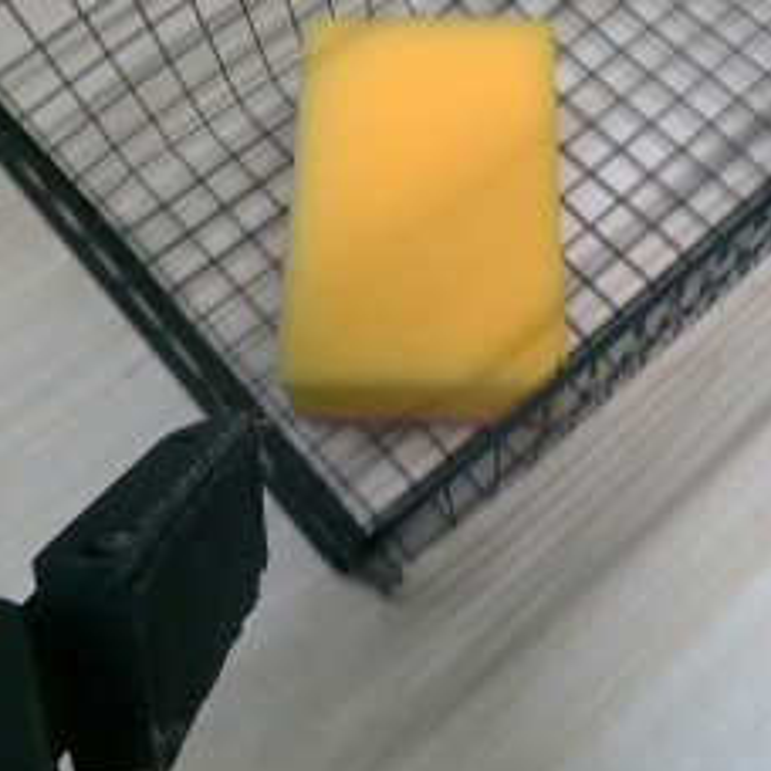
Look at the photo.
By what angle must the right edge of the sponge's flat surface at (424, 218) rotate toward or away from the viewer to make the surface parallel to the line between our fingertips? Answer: 0 degrees
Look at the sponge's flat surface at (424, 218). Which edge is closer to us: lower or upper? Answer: The lower edge
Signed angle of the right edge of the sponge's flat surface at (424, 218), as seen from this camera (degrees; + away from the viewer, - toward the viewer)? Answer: -4
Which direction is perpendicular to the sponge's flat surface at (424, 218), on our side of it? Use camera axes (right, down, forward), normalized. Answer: x=-0.11, y=-0.32, z=-0.94
